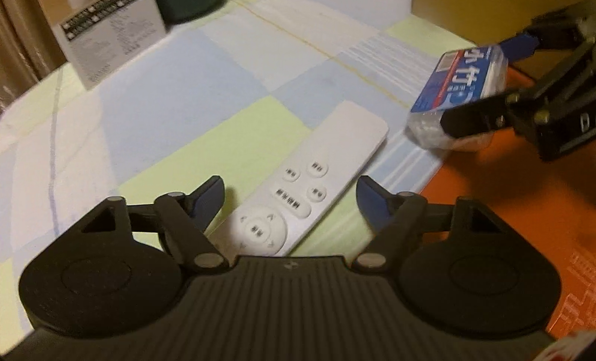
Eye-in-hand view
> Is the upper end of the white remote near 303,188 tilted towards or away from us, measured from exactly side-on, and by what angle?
15 deg away from us
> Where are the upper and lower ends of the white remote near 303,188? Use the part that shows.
373,110 and 229,261
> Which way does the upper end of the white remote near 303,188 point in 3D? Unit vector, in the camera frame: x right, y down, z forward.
x=0.67, y=-0.70, z=0.23
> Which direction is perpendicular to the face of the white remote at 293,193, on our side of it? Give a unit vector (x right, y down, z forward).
x=-0.09, y=-0.37, z=-0.93
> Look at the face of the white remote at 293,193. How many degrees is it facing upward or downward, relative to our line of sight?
19 deg upward
